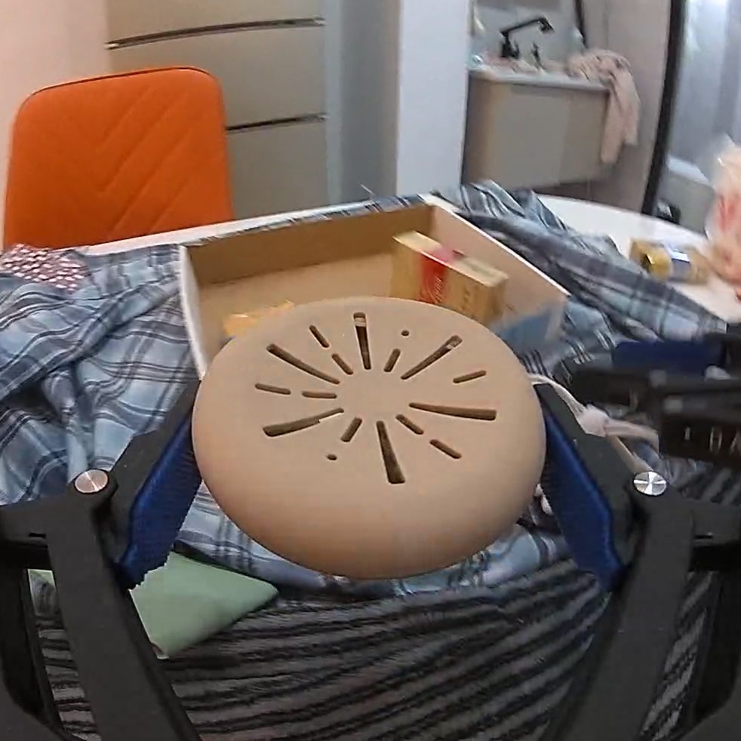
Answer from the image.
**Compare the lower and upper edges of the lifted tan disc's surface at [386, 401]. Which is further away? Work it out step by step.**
Normal (right, down, forward): x=0.03, y=-0.74, z=-0.68
Result: The upper edge

